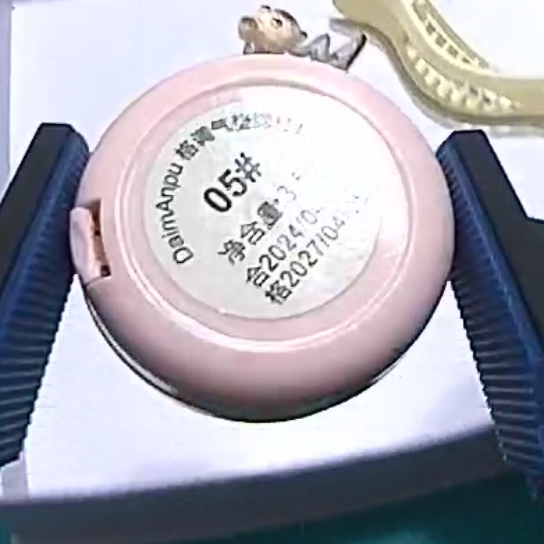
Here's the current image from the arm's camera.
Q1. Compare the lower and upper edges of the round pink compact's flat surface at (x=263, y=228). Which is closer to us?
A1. Lower.

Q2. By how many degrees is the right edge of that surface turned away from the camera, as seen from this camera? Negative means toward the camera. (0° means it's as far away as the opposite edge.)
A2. 2

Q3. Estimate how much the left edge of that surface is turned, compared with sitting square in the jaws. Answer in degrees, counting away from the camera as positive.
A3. -1

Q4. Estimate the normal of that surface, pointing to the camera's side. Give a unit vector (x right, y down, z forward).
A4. [0.05, -0.28, -0.96]

